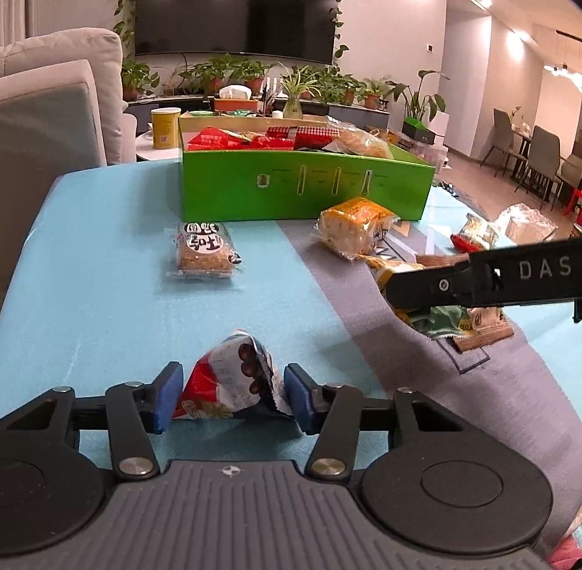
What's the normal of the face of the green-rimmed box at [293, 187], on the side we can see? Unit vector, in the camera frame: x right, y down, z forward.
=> x=0.31, y=0.61, z=-0.73
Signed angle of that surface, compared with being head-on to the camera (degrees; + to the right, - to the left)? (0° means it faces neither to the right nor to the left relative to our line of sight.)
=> 20
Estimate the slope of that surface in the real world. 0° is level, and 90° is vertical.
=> 90 deg
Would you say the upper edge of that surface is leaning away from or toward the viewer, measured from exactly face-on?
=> Toward
